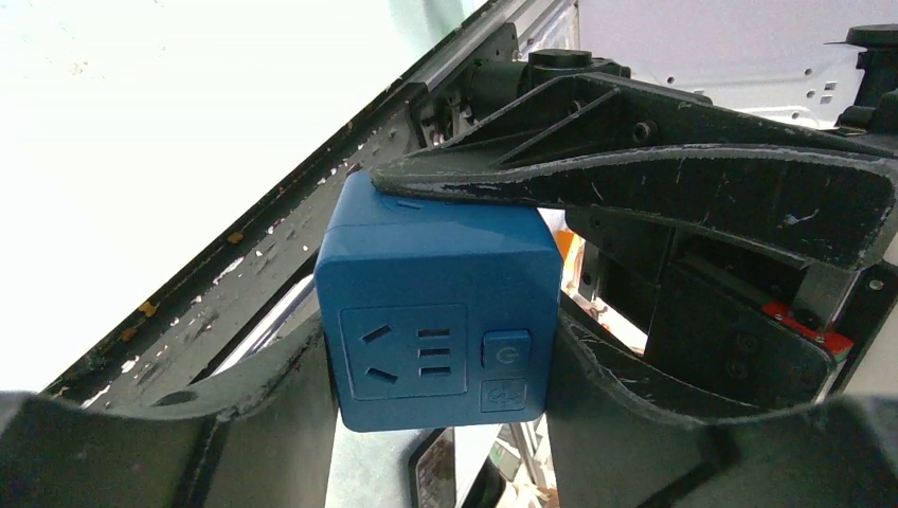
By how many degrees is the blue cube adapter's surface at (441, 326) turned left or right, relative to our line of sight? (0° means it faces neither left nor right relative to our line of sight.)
4 deg right
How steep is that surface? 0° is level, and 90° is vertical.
52 deg
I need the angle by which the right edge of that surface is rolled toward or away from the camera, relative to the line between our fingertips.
4 deg away
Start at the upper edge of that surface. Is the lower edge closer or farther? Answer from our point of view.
farther
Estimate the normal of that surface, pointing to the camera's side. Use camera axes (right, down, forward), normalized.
[0.07, 0.43, -0.90]
